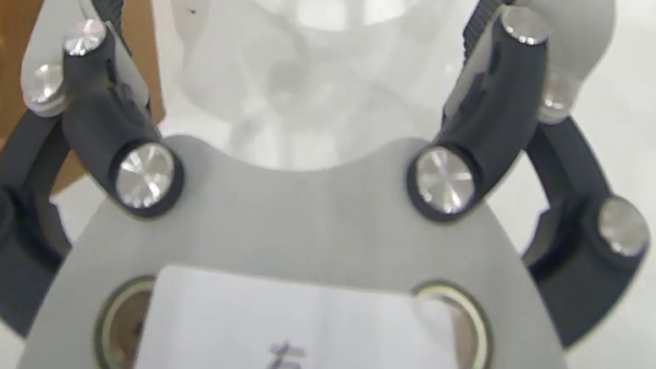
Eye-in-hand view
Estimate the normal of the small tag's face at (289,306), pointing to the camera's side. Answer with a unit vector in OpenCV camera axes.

x=0.07, y=-0.19, z=-0.98

